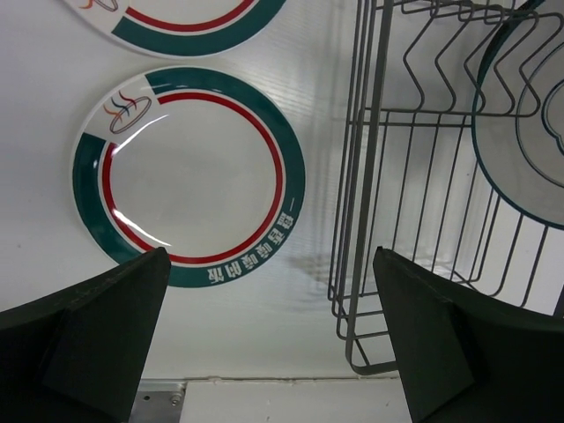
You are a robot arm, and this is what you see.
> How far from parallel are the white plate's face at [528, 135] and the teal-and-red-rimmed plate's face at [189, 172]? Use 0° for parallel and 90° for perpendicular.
58 deg
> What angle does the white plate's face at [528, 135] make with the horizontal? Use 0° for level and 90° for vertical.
58 deg
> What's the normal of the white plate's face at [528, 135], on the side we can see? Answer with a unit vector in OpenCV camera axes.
(-0.68, 0.13, -0.72)
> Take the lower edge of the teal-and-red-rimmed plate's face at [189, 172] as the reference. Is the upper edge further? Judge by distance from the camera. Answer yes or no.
no
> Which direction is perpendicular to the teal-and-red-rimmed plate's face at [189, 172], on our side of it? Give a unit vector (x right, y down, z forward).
(0.25, 0.34, -0.91)
